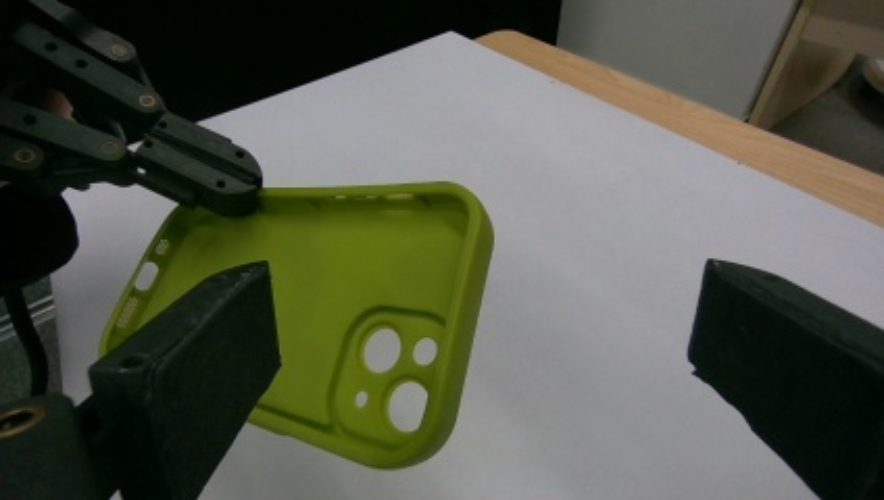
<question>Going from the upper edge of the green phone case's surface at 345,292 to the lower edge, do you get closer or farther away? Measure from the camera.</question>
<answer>Closer.</answer>
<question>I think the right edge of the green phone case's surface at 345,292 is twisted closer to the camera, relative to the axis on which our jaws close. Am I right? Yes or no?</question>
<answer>Yes.</answer>
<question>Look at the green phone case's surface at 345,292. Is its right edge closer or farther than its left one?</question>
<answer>Closer.</answer>
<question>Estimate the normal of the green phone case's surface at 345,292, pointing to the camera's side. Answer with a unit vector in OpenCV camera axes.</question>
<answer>x=-0.44, y=-0.38, z=-0.81</answer>
